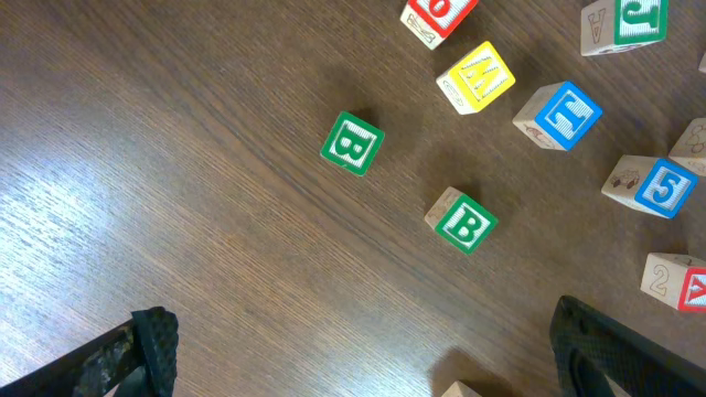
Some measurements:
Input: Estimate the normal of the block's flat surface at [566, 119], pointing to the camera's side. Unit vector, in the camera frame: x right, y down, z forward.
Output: x=0.00, y=0.18, z=-0.98
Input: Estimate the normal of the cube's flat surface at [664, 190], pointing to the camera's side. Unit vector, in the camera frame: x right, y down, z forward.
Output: x=-0.02, y=0.17, z=-0.98
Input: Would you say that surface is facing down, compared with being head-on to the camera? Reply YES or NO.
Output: YES
